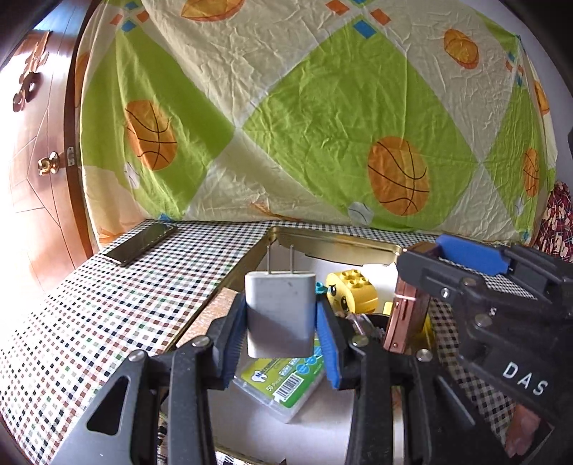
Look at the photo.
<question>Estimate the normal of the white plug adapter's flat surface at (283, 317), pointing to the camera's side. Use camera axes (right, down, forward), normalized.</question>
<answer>x=0.00, y=-0.03, z=-1.00</answer>
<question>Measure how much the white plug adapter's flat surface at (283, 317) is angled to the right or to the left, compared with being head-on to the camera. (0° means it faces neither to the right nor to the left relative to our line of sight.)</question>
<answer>1 degree left.</answer>
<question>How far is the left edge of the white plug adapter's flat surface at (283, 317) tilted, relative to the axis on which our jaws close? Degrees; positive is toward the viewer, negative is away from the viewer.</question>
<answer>-3</answer>
